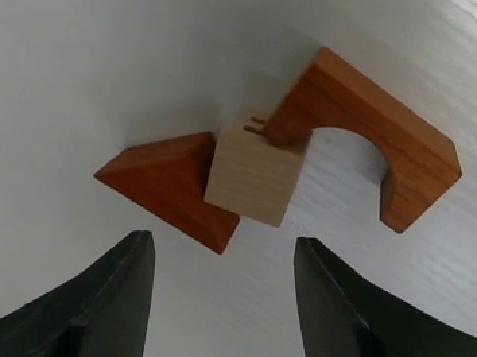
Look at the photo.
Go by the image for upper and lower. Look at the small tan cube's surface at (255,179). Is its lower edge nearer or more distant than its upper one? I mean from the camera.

more distant

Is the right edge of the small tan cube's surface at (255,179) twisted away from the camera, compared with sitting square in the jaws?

no

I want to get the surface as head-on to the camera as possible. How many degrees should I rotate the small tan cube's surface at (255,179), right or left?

turn it right by 14 deg

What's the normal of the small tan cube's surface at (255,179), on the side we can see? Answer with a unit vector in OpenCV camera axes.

[-0.25, 0.41, -0.88]

